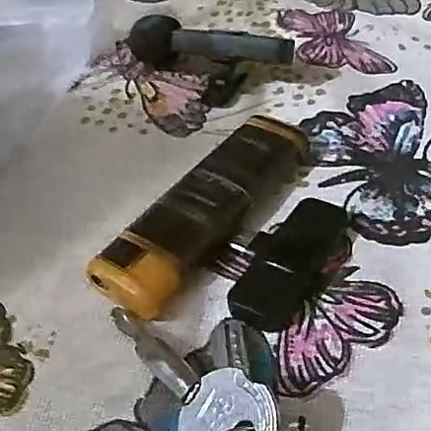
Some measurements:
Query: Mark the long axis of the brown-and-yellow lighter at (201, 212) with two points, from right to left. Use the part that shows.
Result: (296, 124) and (110, 303)
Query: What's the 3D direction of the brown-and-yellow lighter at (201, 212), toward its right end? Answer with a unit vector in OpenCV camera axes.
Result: [0.59, -0.58, 0.57]
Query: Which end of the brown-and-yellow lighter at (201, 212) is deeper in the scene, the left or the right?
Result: the right end
